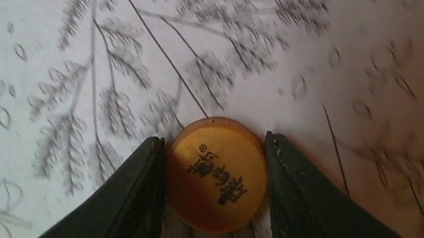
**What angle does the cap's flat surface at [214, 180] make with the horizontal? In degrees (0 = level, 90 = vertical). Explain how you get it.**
Normal (right, down, forward): [-0.01, 0.16, -0.99]
Up: [0.00, 0.07, -1.00]
Result: 6 degrees

